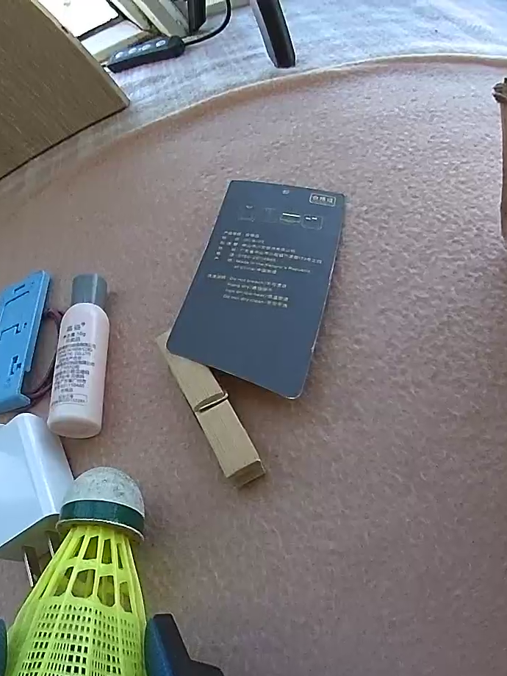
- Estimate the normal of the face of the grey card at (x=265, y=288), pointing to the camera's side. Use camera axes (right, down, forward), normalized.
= x=-0.17, y=-0.56, z=-0.81
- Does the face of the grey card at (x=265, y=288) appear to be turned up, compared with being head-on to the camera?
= yes
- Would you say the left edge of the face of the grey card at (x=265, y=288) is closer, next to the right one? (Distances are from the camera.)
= no
